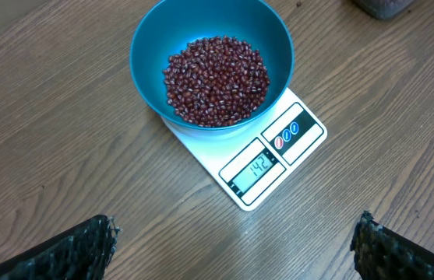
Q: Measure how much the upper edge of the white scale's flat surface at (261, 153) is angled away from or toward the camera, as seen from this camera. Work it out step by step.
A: Normal (right, down, forward): (0.04, -0.18, -0.98)
Result: Away by 8°.
